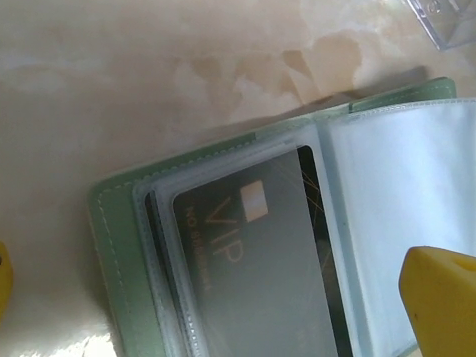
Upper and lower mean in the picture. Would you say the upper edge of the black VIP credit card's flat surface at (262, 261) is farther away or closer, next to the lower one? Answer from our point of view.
Closer.
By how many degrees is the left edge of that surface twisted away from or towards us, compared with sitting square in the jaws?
Towards by 24°.
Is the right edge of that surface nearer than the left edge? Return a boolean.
False
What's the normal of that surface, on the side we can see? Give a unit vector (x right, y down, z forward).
[0.48, 0.15, -0.86]
